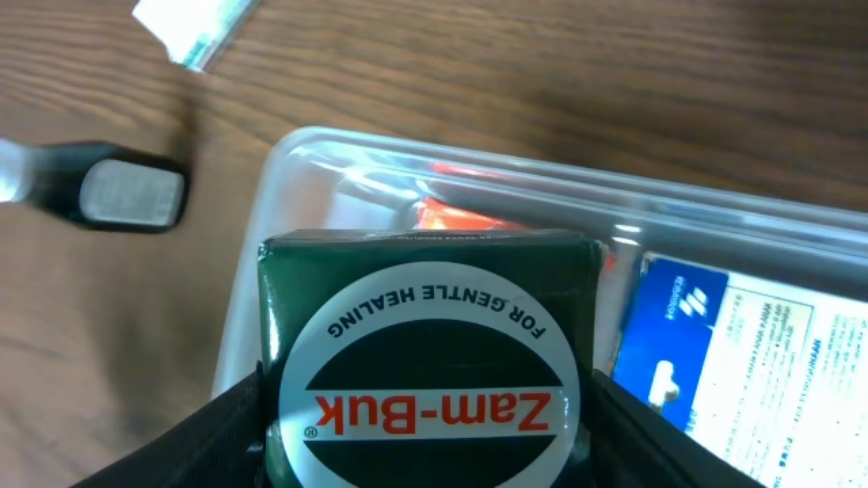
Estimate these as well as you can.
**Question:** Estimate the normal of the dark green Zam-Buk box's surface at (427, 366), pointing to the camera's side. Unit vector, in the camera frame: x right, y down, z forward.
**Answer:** [0.05, 0.07, -1.00]

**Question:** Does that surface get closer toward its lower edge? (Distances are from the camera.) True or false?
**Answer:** False.

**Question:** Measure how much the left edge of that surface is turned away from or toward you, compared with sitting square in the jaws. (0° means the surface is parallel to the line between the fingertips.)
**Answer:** Toward by 3°.

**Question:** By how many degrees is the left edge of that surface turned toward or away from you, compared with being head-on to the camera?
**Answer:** Toward by 2°.

